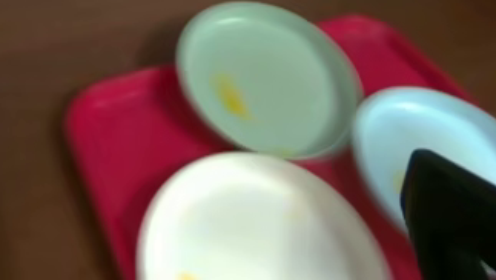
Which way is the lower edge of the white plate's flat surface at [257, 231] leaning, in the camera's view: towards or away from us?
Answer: Towards.
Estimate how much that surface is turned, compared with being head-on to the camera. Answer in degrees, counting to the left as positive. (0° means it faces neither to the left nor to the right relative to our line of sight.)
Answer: -18
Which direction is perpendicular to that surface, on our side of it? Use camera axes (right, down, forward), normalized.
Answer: (0.27, -0.53, -0.80)
